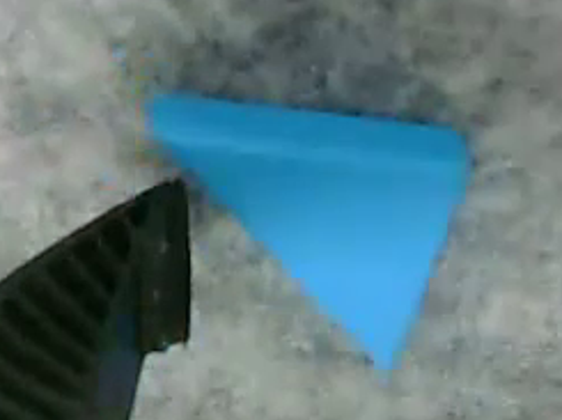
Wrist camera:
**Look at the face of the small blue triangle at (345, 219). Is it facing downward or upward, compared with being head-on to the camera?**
Down.

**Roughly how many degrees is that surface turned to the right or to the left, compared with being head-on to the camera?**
0°.

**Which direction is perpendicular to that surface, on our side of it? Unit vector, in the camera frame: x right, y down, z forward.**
(-0.05, 0.71, -0.71)

